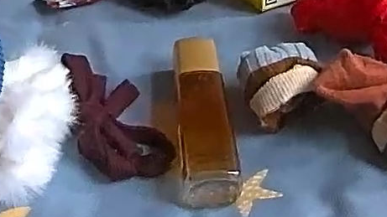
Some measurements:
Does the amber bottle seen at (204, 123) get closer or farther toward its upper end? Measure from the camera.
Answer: farther
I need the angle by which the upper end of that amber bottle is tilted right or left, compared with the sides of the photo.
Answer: left by 8°
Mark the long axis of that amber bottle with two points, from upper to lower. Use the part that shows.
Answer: (193, 37) and (216, 208)
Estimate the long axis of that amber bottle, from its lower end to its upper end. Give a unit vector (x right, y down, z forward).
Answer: (-0.08, -0.75, 0.65)
